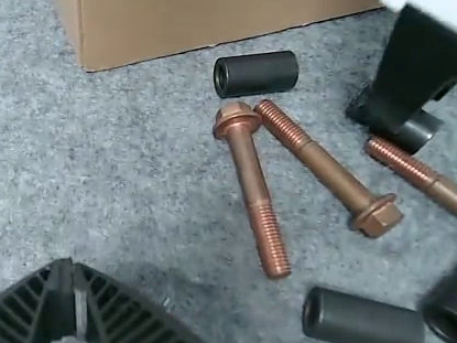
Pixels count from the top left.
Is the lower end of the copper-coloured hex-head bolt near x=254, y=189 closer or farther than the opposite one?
closer
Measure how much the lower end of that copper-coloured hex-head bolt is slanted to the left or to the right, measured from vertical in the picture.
15 degrees right
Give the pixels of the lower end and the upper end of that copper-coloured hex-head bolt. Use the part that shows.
x=278, y=278 and x=231, y=102
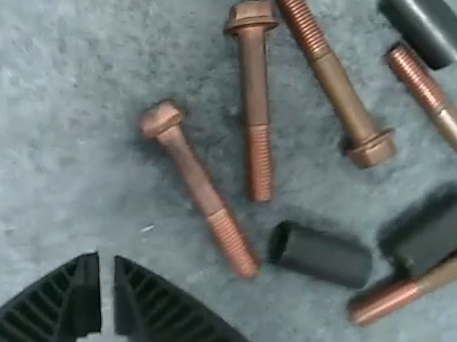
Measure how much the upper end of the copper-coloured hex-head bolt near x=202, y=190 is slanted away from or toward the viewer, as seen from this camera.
13 degrees toward
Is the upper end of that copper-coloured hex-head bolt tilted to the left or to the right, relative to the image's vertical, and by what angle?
30 degrees left
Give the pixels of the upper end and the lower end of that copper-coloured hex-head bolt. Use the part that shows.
x=154, y=106 and x=252, y=276
